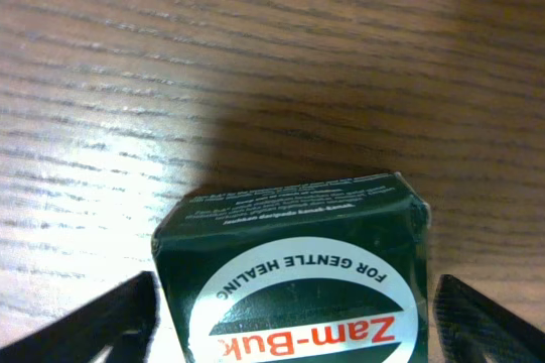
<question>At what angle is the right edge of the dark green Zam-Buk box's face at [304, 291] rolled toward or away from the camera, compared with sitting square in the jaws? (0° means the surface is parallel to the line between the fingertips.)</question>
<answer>2° away from the camera</answer>
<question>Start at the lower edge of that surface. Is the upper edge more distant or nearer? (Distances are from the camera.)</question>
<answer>nearer</answer>
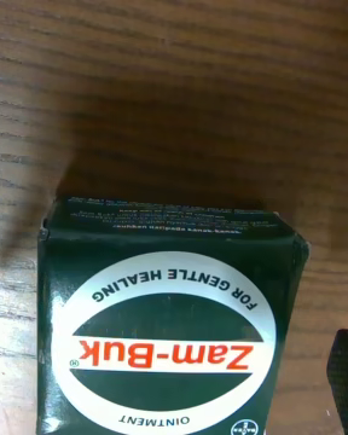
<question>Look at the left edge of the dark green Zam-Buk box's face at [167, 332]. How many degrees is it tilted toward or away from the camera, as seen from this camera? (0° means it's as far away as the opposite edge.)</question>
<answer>8° toward the camera</answer>
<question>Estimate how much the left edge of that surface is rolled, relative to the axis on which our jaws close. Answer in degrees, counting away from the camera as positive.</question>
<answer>-3</answer>
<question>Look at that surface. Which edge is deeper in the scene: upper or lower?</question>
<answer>the lower edge</answer>
